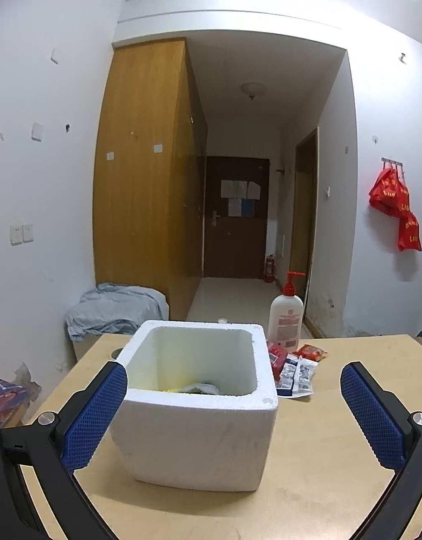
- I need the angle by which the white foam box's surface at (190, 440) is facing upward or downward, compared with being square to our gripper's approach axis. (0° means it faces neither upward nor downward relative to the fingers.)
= Down by 2 degrees.
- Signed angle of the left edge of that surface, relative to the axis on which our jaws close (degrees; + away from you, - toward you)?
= 1
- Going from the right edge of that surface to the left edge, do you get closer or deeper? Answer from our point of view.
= Deeper.
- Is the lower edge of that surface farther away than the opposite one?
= Yes.
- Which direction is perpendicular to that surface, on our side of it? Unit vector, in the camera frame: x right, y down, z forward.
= x=-0.08, y=0.22, z=-0.97
